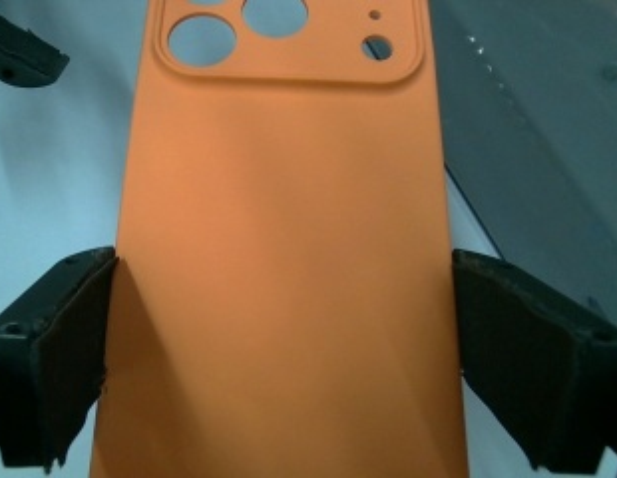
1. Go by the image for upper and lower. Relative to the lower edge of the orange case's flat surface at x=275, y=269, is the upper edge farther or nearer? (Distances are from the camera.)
farther
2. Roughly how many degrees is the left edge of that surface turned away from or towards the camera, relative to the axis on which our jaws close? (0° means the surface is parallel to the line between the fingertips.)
away by 3 degrees
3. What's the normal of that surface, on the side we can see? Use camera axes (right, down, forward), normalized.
(0.12, -0.23, -0.96)
